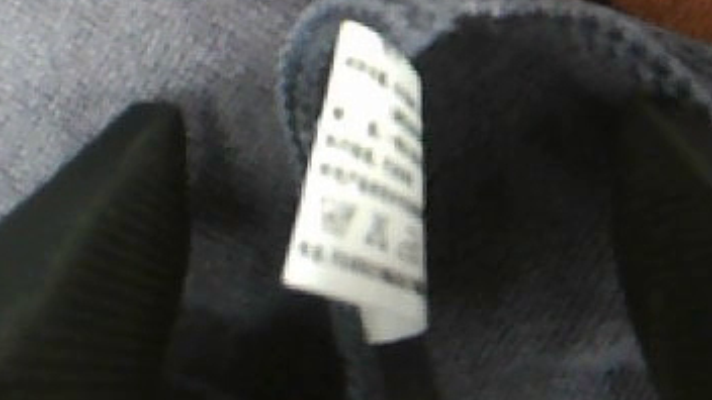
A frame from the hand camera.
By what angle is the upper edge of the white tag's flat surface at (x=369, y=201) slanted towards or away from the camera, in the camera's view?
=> Away by 2°.
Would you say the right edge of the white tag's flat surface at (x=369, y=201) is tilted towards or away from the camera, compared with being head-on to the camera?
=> Away.
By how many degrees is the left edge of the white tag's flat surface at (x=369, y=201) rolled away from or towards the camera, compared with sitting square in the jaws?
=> Towards by 50°.
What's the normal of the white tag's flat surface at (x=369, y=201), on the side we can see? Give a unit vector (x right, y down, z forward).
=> [0.76, -0.02, -0.65]
